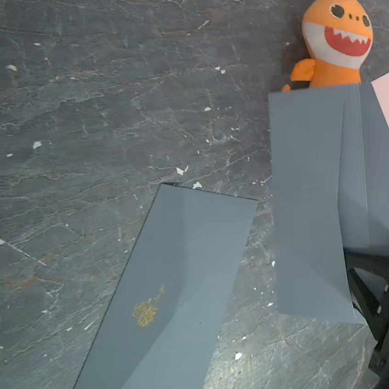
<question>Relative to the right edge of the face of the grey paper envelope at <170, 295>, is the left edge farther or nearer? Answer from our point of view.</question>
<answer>nearer</answer>
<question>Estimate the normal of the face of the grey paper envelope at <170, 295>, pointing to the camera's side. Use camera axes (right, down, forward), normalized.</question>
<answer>(0.26, 0.01, -0.97)</answer>
